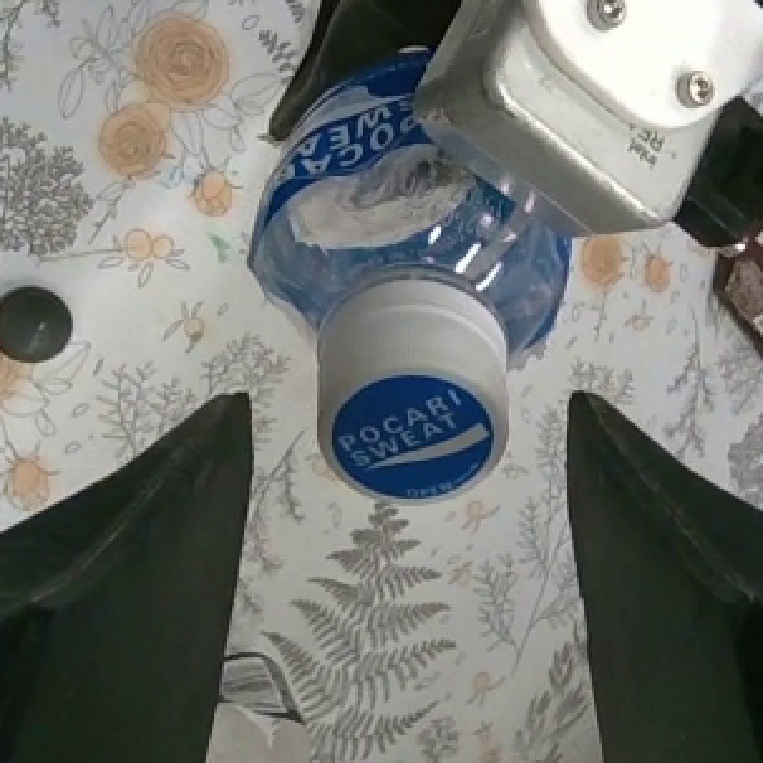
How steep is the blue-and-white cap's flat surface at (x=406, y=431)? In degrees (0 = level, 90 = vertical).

42°

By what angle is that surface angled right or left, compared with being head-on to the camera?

4° left

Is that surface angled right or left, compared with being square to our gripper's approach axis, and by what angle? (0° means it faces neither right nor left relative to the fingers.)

2° left

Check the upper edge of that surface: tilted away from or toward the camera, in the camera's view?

toward

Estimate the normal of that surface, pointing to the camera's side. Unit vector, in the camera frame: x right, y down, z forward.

[-0.08, 0.58, -0.81]

